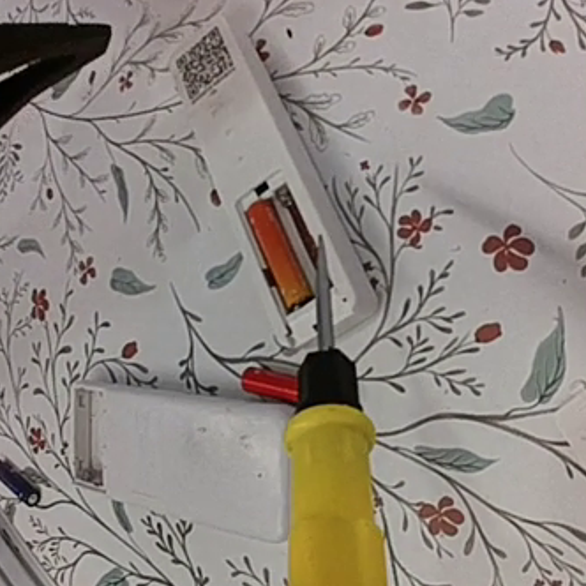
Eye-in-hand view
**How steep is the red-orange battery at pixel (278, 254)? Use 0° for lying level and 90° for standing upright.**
2°

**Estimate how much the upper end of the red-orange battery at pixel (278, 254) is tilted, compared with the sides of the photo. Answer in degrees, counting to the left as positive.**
24

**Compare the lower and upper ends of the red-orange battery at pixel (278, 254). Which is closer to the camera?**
the lower end

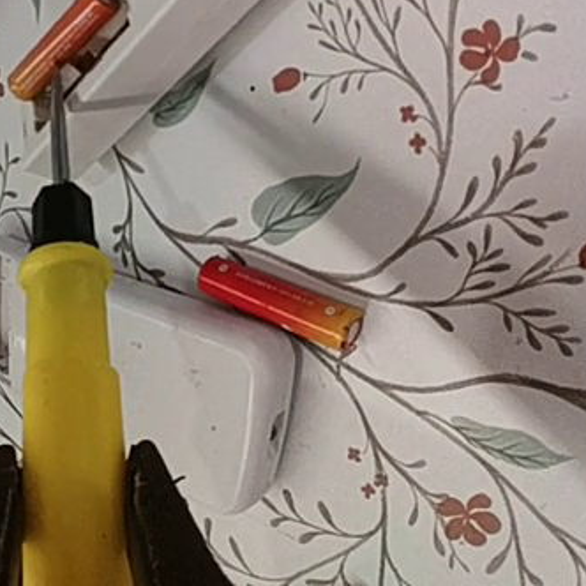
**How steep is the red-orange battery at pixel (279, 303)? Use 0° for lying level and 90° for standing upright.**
0°

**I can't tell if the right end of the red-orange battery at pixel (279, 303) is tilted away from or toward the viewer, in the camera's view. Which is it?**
toward the viewer

